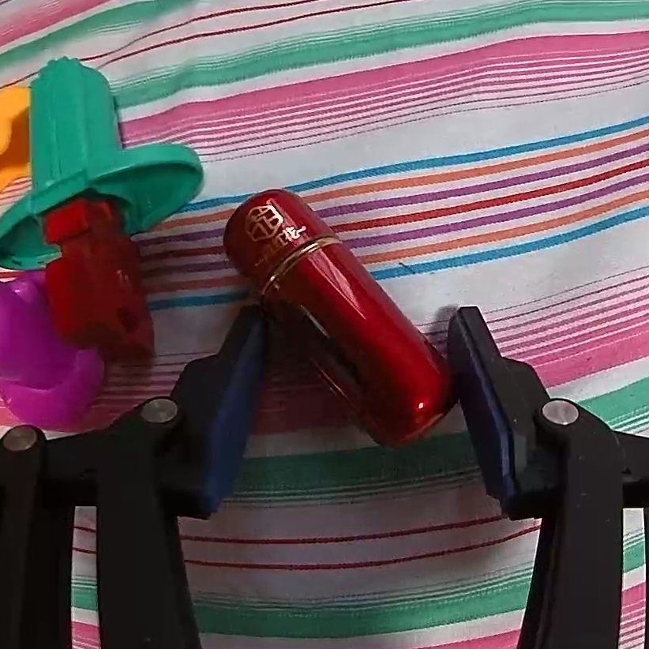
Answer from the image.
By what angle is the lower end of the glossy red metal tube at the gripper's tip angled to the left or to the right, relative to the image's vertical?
Right by 38°.
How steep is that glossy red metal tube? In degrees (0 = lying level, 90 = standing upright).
1°.
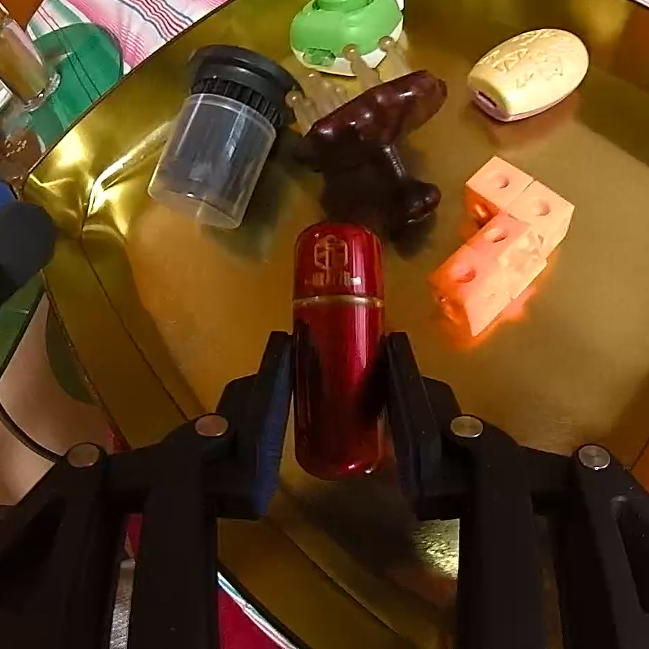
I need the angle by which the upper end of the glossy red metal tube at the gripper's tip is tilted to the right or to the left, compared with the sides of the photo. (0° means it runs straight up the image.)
0°.
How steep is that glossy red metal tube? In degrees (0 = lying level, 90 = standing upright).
12°.
